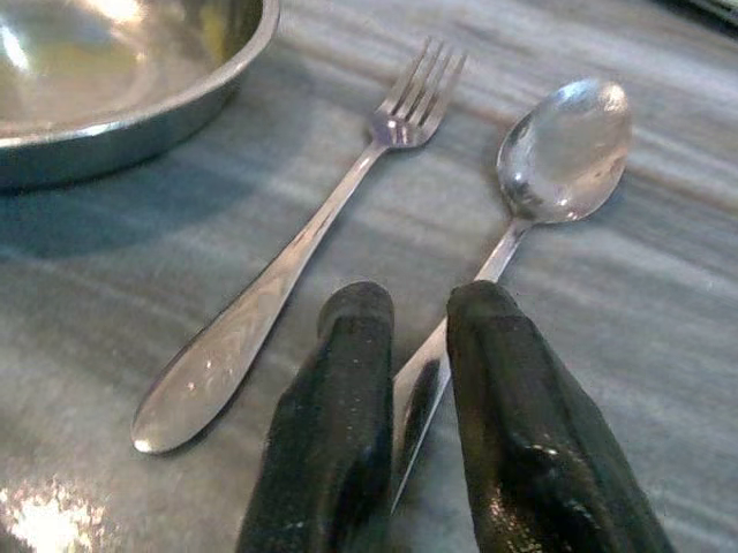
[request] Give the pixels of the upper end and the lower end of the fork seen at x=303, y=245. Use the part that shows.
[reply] x=457, y=48 and x=143, y=452
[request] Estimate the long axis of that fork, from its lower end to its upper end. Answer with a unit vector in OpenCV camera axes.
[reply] [0.44, -0.70, 0.57]
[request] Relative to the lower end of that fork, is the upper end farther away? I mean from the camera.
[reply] Yes
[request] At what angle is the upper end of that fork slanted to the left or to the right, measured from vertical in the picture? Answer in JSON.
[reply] {"direction": "right", "degrees": 38}
